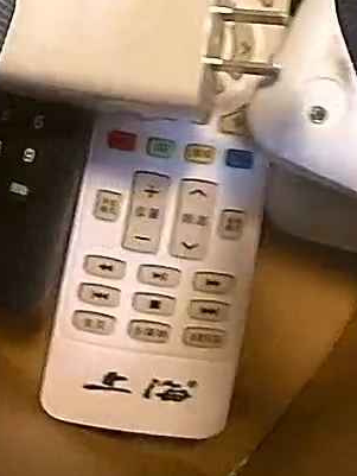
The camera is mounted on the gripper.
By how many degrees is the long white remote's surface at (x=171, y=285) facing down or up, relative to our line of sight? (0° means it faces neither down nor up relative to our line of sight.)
Down by 8 degrees.

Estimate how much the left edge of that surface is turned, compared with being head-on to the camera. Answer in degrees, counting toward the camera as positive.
4

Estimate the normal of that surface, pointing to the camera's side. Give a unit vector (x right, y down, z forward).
(0.08, 0.07, -0.99)

